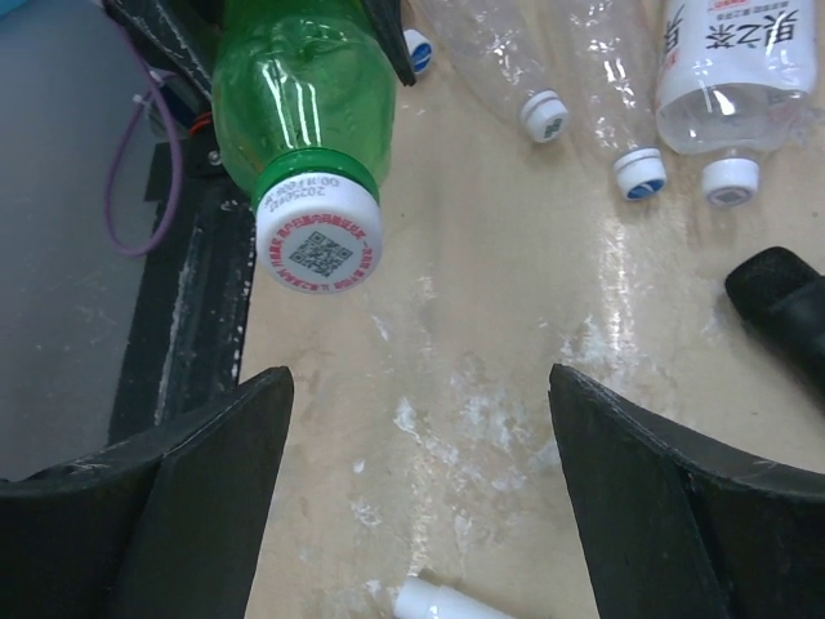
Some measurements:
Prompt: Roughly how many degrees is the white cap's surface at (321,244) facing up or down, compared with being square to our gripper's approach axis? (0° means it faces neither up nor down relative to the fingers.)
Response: 1° up.

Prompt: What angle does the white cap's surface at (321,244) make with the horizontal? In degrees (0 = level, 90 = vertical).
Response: 71°.

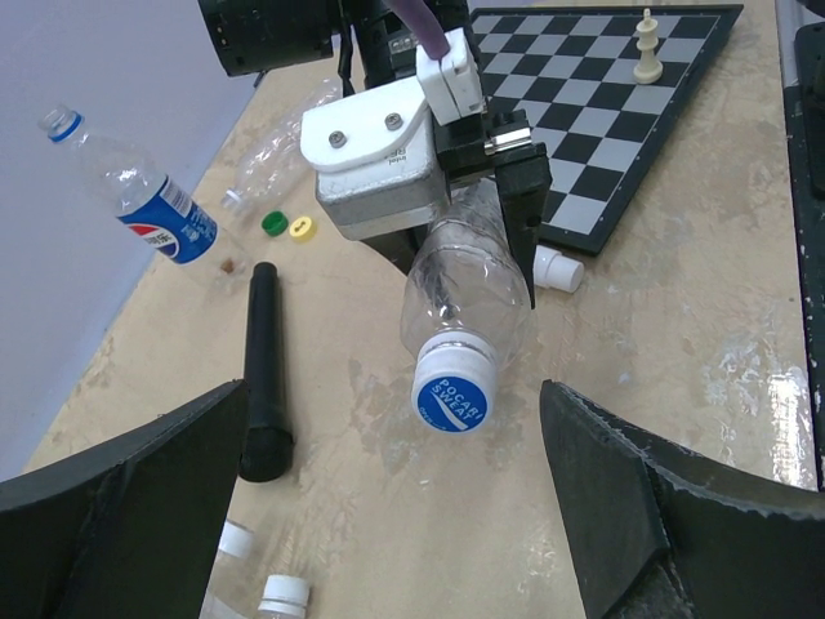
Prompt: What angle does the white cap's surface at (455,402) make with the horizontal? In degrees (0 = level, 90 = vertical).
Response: 54°.

